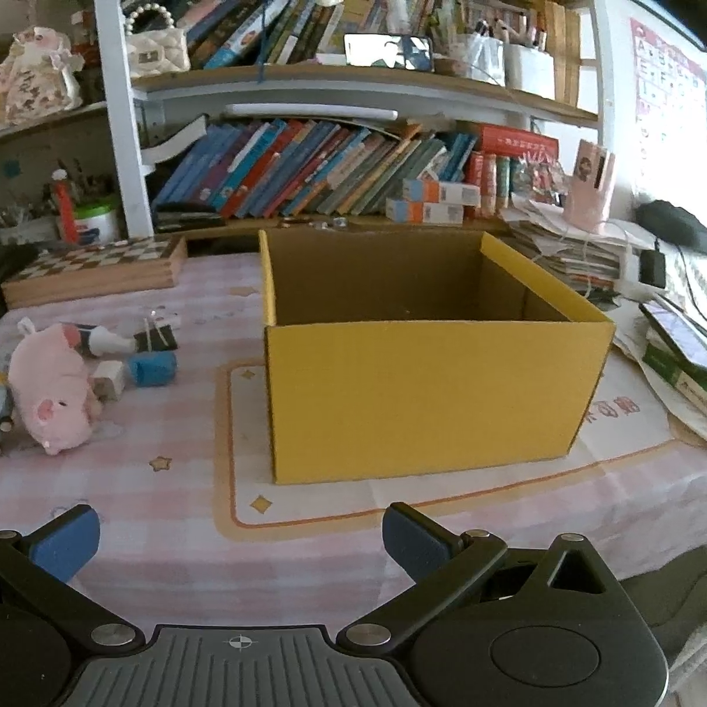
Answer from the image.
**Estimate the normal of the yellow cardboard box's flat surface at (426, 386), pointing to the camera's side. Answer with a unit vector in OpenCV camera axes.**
(0.21, 0.50, -0.84)

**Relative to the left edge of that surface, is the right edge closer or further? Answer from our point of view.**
Further.

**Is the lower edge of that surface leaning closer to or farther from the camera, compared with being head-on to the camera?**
Farther from the camera.

